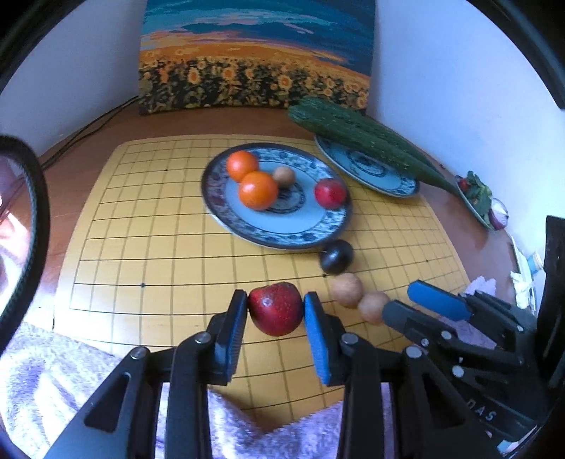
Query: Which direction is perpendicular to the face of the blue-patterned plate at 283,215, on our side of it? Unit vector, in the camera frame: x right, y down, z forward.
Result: [0.22, -0.60, -0.76]
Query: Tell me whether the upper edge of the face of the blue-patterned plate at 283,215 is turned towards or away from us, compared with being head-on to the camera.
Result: Away.
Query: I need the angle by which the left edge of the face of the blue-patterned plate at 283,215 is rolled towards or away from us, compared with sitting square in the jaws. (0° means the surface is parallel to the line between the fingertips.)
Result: Towards by 10°.
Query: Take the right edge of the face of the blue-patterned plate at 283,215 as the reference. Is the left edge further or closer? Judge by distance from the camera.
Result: Closer.
